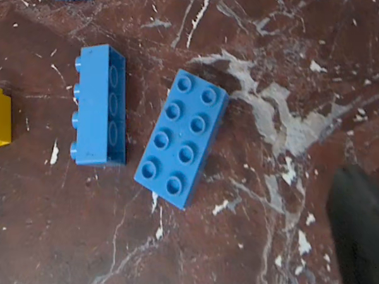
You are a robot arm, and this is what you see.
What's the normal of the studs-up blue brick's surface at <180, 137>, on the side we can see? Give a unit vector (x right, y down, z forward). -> x=-0.20, y=-0.09, z=-0.97
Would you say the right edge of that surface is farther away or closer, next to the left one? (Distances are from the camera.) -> Closer.
